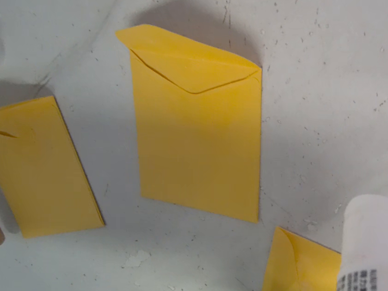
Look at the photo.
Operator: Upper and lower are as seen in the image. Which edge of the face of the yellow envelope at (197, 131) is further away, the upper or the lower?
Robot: Lower.
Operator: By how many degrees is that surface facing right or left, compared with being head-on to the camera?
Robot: 41 degrees left.
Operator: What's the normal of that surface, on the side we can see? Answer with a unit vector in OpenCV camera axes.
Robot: [-0.65, 0.16, -0.74]
